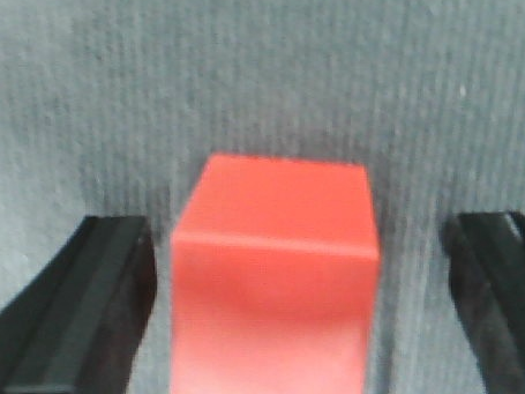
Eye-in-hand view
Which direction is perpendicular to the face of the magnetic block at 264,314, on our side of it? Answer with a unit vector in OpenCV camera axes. x=-0.12, y=0.45, z=-0.89
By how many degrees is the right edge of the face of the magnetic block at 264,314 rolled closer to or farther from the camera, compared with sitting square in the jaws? Closer by 5 deg
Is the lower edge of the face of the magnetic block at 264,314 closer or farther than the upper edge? Farther
